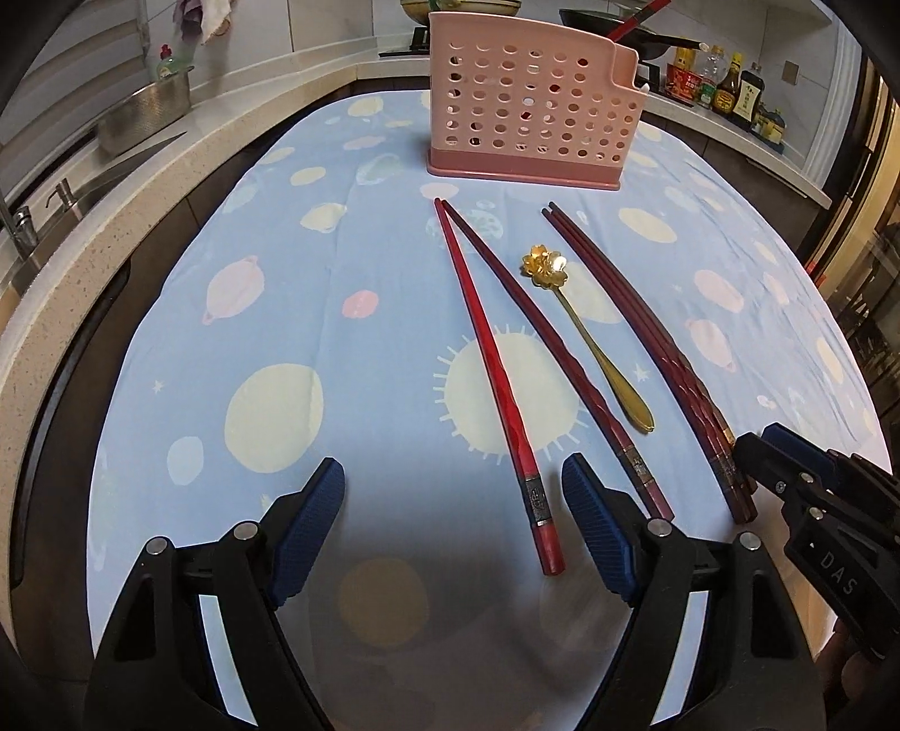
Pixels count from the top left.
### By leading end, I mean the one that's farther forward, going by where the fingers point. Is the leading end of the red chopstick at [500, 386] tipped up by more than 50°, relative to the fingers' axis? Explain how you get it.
Ends: upper [435, 198]; lower [556, 575]
Axis, lower to upper (right, down, forward): x=-0.20, y=-0.82, z=0.53
Fingers: x=-0.01, y=-0.27, z=0.96
Result: No.

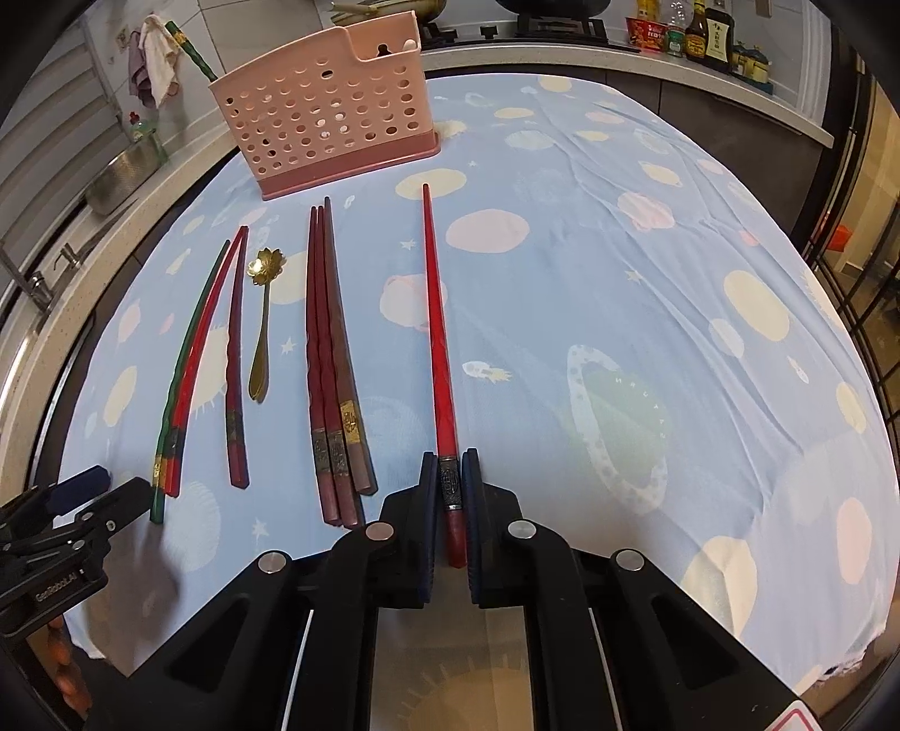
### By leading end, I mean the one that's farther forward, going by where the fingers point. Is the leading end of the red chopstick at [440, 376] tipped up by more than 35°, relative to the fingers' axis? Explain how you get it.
Ends: upper [425, 184]; lower [458, 567]
Axis, lower to upper (right, down, forward): x=-0.09, y=-0.83, z=0.56
Fingers: x=0.00, y=-0.22, z=0.98
Result: Yes.

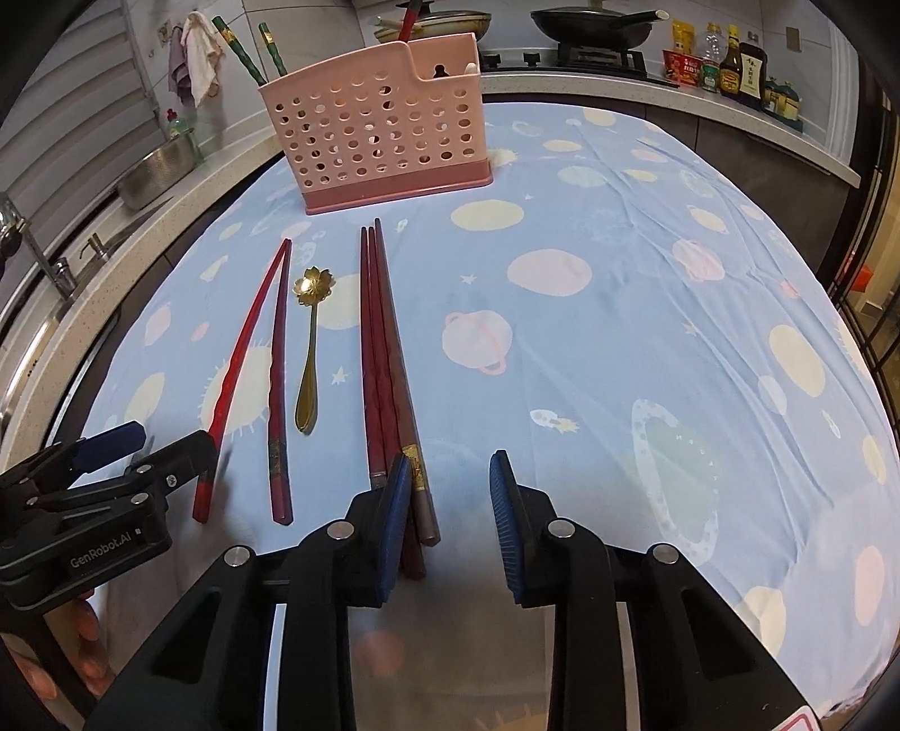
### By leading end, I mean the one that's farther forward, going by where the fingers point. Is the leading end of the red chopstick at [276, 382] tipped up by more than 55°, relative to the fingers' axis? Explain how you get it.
Ends: upper [289, 239]; lower [283, 525]
Axis, lower to upper (right, down, forward): x=-0.30, y=-0.72, z=0.62
Fingers: x=0.00, y=-0.22, z=0.98
Result: No.

